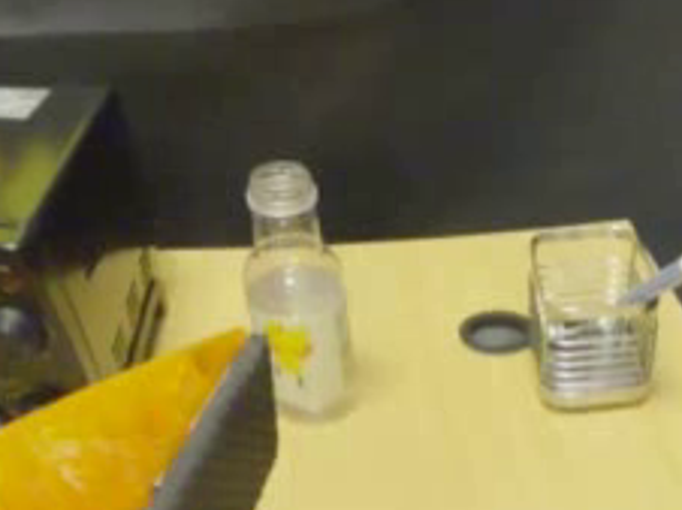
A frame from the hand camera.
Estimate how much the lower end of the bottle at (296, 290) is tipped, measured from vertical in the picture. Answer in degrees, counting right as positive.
10
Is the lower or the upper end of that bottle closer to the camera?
Upper.
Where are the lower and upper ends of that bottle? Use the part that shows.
(321, 418) and (275, 161)
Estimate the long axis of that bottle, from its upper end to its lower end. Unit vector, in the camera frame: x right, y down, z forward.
x=0.12, y=0.94, z=0.32
